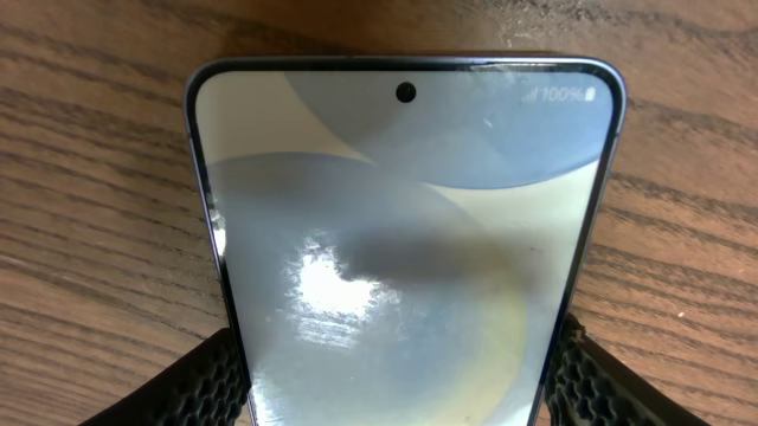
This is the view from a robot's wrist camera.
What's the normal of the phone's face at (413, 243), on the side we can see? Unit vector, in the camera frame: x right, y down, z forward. [0.00, 0.43, -0.90]
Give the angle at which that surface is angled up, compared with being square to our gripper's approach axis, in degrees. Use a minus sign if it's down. 0
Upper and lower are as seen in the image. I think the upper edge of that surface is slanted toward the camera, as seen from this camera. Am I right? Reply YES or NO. YES
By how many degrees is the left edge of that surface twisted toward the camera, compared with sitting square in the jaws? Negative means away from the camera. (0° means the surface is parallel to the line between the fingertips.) 0
